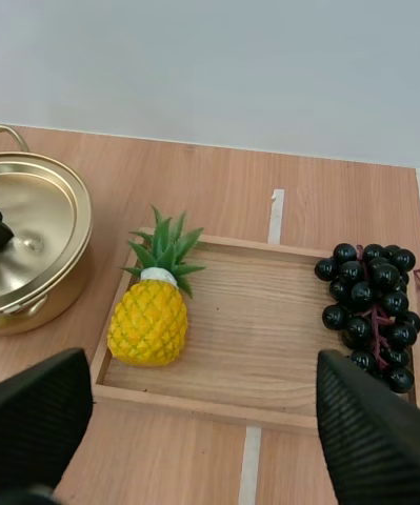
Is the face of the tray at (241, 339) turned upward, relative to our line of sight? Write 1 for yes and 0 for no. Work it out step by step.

Normal (right, down, forward): x=-0.05, y=-0.55, z=-0.83
Result: 1

